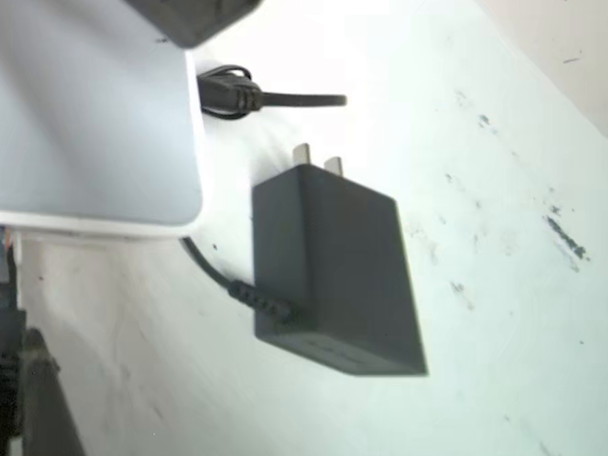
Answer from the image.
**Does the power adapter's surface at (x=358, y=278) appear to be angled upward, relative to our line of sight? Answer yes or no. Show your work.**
Normal (right, down, forward): [0.70, -0.26, -0.67]
Result: yes

